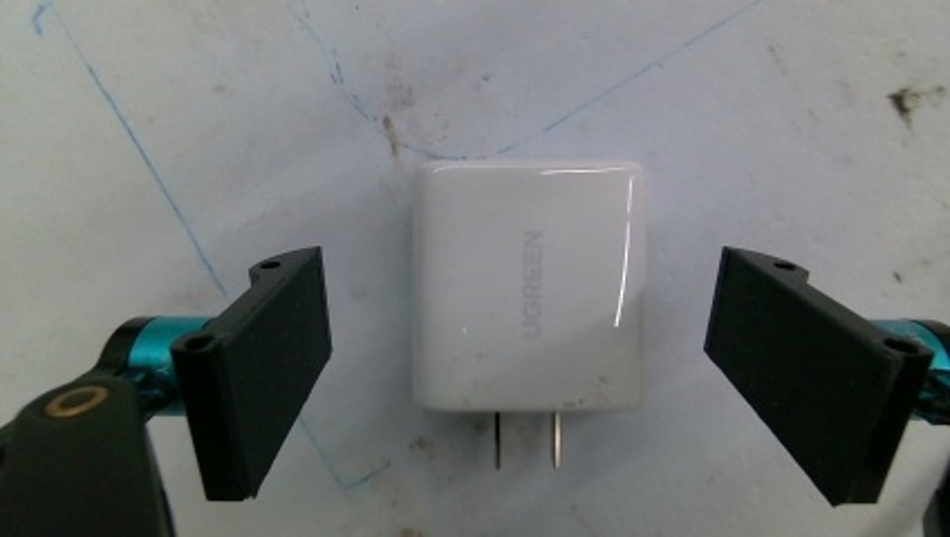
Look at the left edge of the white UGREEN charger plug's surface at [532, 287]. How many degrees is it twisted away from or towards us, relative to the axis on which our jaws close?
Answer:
1° away from us.
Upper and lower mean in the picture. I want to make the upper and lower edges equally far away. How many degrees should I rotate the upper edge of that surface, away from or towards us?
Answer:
0°.
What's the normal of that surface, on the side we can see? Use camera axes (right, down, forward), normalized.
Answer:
x=-0.02, y=-0.03, z=-1.00
